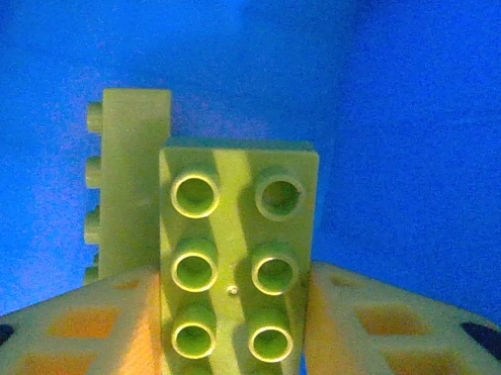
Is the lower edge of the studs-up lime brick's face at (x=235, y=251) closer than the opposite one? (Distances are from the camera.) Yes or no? no
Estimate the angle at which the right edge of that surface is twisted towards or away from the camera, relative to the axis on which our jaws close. away by 2 deg
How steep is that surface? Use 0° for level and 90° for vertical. 13 deg
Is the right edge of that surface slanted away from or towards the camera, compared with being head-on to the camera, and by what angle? away by 2 deg
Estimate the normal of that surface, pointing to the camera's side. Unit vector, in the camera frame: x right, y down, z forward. [0.08, 0.27, -0.96]
